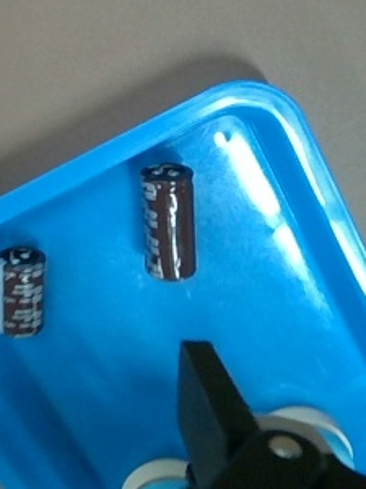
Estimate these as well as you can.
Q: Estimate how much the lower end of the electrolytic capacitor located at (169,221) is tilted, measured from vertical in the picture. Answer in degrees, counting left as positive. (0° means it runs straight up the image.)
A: 1
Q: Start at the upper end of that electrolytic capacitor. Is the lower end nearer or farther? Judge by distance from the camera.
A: farther
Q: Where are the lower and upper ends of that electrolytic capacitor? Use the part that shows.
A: (168,279) and (170,163)
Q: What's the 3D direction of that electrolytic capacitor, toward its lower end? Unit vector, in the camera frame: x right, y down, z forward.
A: (-0.03, 0.90, 0.43)
